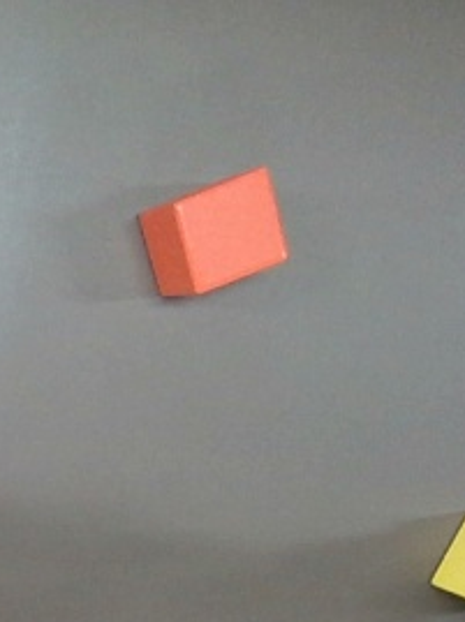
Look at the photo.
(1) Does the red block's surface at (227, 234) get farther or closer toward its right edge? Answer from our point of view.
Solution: Farther
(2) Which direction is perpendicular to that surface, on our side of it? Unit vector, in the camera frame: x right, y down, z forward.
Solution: x=0.46, y=0.10, z=-0.88
